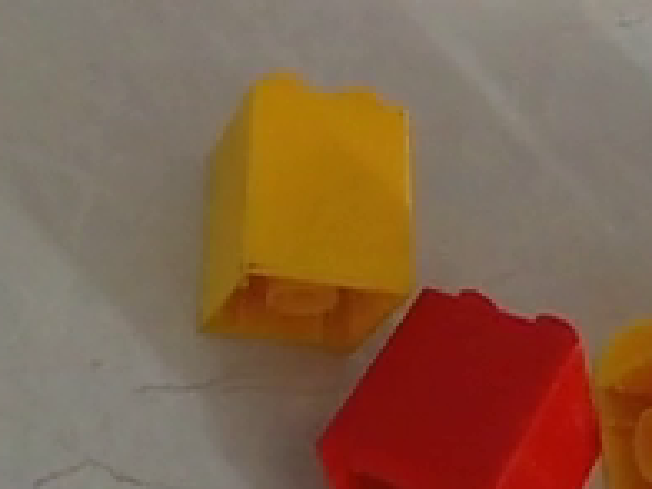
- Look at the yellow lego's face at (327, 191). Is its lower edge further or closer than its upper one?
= Closer.
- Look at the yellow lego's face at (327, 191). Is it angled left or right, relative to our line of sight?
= Right.
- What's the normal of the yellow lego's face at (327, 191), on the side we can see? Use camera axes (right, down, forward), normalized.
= [0.32, -0.38, -0.87]
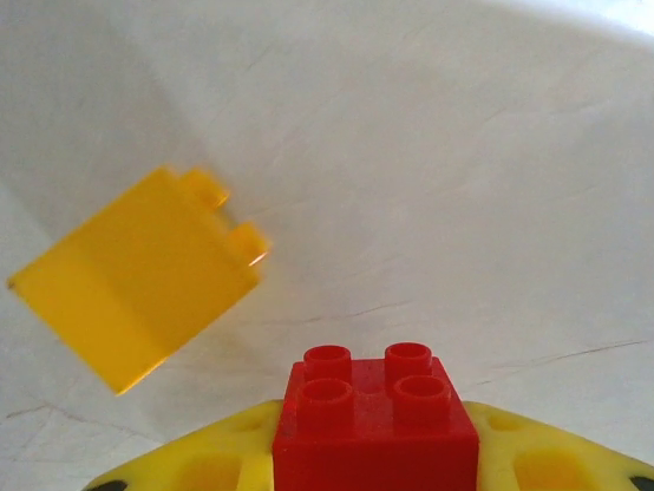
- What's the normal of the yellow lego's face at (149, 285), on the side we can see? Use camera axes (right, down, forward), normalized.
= [0.12, 0.07, -0.99]
